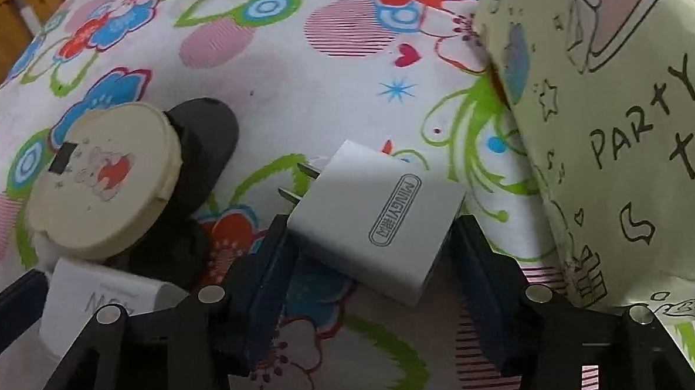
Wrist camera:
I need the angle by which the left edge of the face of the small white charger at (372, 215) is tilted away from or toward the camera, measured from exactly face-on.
2° away from the camera

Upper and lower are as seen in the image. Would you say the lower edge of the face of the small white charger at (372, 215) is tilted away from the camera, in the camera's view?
Nope

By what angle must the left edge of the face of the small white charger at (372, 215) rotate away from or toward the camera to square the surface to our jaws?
Turn it 2° toward the camera

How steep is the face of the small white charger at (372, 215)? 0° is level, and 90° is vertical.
1°

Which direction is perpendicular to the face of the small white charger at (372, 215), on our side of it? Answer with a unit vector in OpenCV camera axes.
[-0.10, -0.49, -0.87]

